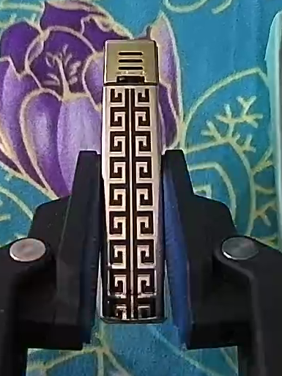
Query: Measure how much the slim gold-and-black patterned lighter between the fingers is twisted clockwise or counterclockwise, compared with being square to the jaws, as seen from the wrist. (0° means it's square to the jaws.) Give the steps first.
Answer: Ends: upper x=130, y=40; lower x=134, y=323
Axis, lower to upper (right, down, forward): [-0.02, -0.98, 0.19]
Fingers: [-0.03, -0.54, 0.84]
Result: 1 degree counterclockwise
